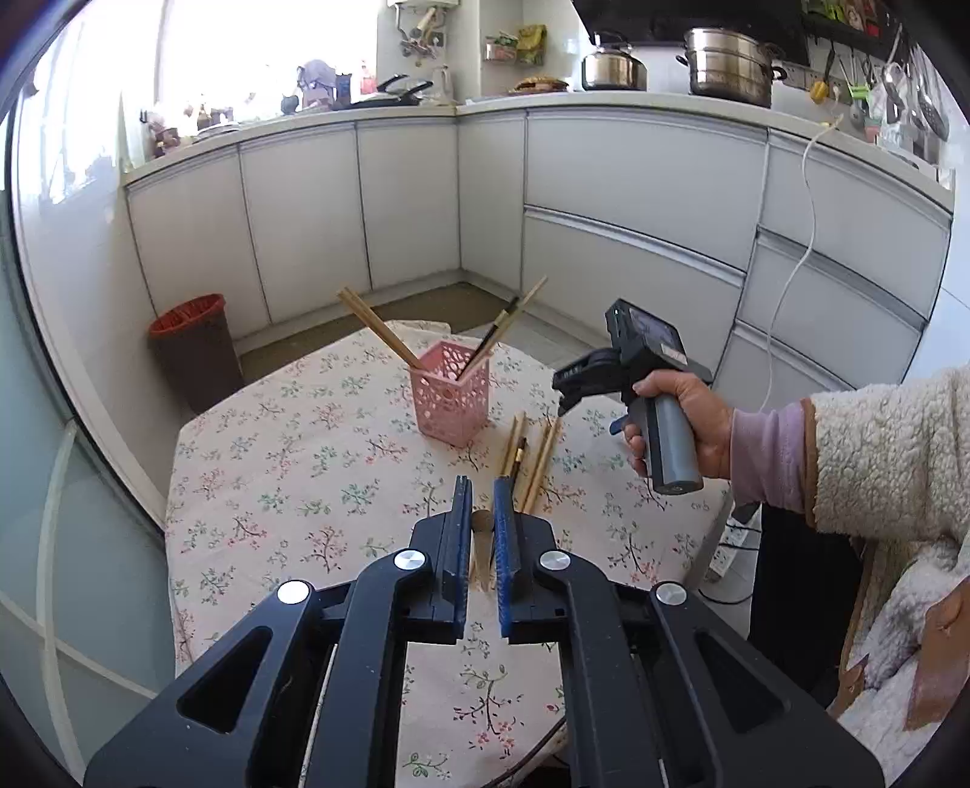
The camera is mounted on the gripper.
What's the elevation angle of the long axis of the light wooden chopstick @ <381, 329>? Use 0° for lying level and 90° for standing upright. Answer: 56 degrees
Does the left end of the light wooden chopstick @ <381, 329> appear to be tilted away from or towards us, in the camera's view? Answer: Towards
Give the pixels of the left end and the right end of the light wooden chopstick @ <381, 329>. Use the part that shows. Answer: <340, 289> and <421, 369>
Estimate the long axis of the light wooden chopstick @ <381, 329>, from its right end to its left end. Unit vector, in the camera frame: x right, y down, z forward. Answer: x=-0.54, y=-0.58, z=-0.60
